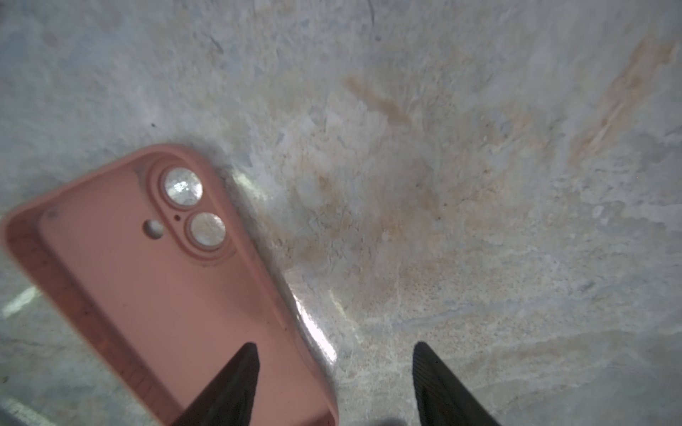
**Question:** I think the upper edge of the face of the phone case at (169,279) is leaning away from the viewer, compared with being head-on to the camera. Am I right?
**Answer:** No.

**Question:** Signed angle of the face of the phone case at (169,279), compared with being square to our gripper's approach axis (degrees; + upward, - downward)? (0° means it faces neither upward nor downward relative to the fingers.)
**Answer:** 9

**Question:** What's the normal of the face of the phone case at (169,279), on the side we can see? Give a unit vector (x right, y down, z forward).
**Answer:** x=0.13, y=0.28, z=-0.95

